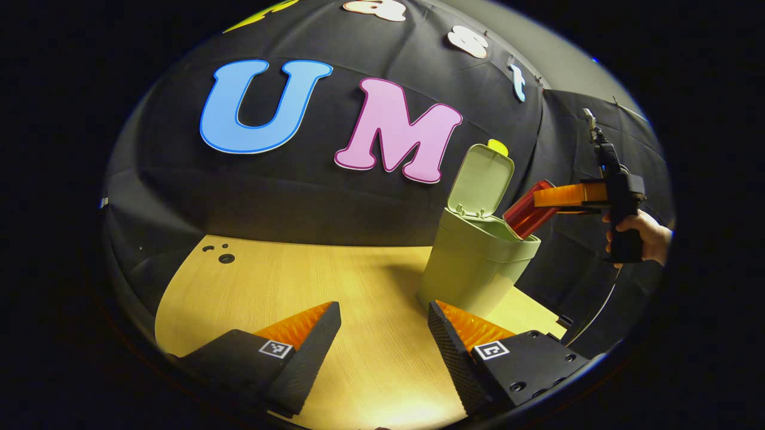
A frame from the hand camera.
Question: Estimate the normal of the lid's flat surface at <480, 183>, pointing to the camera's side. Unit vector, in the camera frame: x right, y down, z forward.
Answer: (0.23, 0.42, -0.88)

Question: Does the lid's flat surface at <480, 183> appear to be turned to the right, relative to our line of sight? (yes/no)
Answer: yes

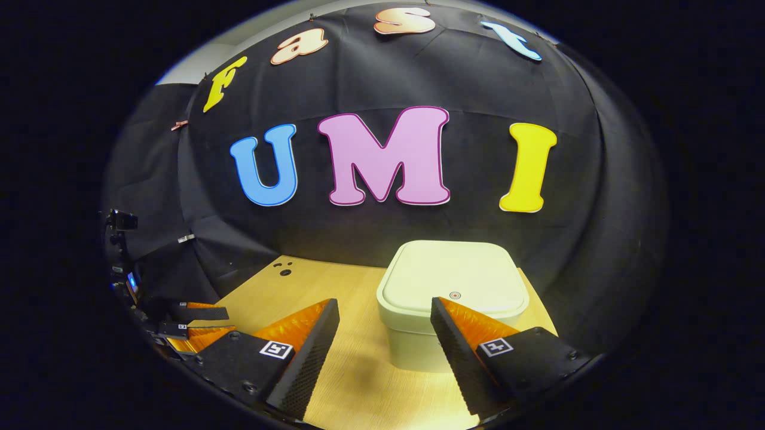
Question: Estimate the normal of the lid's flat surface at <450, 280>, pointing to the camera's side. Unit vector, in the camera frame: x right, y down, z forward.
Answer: (-0.09, -0.94, -0.32)

